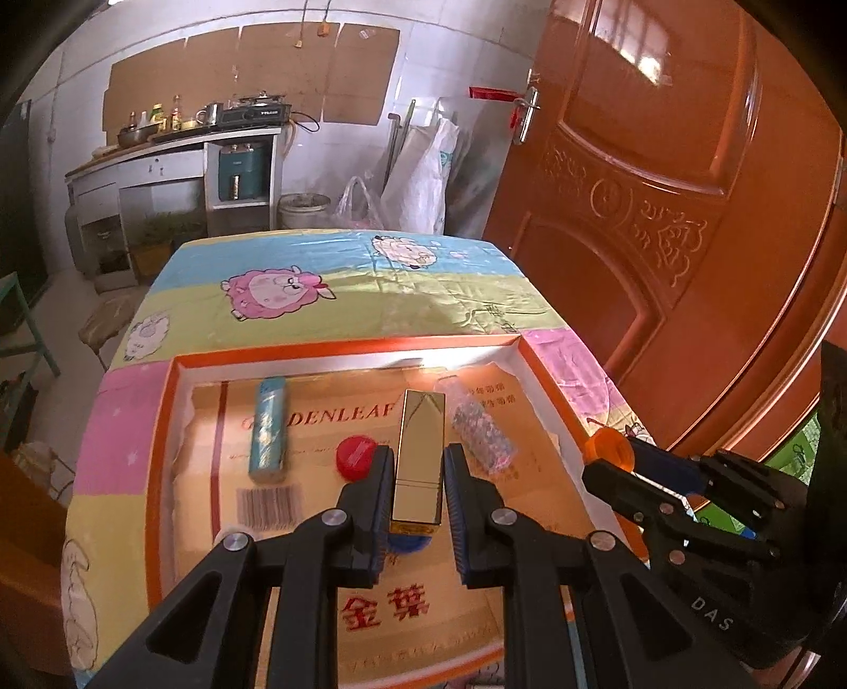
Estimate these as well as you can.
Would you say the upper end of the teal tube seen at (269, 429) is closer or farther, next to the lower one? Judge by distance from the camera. farther
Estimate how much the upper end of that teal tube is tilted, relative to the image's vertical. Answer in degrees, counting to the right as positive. 2
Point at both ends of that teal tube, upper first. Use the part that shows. (272, 375) and (268, 483)
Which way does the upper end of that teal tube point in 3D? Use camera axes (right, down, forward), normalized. [-0.27, -0.62, 0.74]
